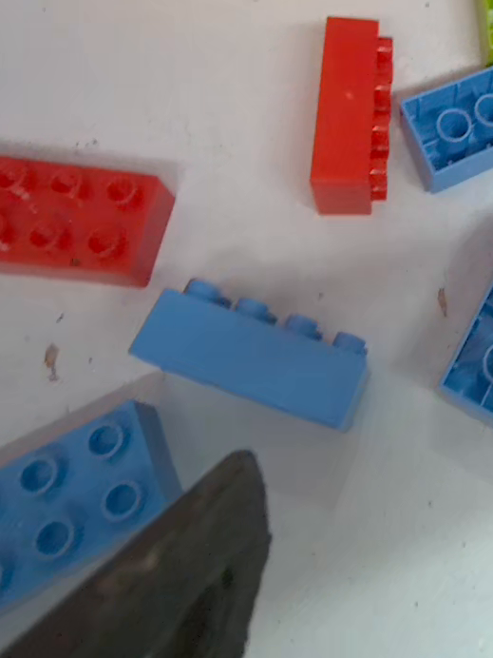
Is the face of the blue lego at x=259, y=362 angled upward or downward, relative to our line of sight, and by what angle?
7 deg up
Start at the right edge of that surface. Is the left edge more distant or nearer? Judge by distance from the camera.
more distant
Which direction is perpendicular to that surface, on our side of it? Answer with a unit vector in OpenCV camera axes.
x=-0.22, y=-0.16, z=-0.96
